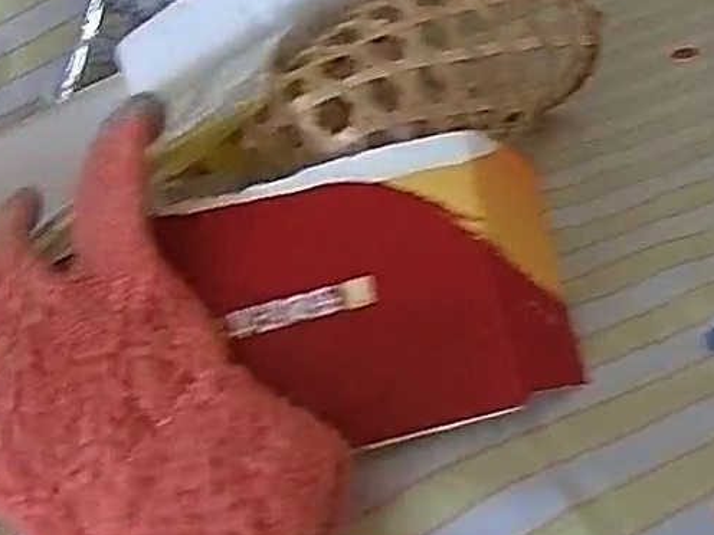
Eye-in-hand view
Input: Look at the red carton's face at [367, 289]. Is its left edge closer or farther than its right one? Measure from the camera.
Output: farther
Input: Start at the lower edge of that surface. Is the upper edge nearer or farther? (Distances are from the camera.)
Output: farther
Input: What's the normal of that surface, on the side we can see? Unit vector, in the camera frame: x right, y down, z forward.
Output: [-0.18, -0.28, -0.94]
